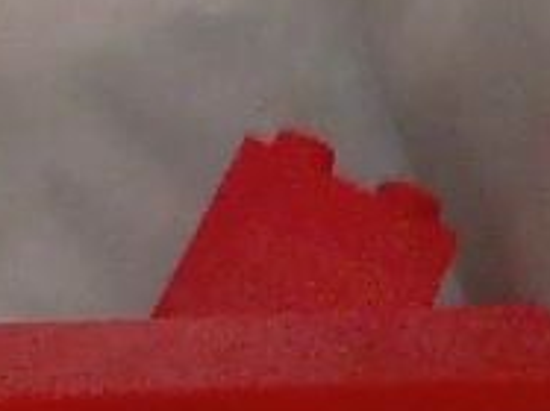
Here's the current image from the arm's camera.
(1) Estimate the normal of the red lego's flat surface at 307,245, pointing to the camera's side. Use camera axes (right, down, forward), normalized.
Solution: x=0.09, y=-0.30, z=-0.95
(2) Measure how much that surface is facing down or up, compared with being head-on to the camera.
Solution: Up by 15°
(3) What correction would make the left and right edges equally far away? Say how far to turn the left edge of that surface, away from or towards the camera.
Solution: Turn it away from the camera by 7°
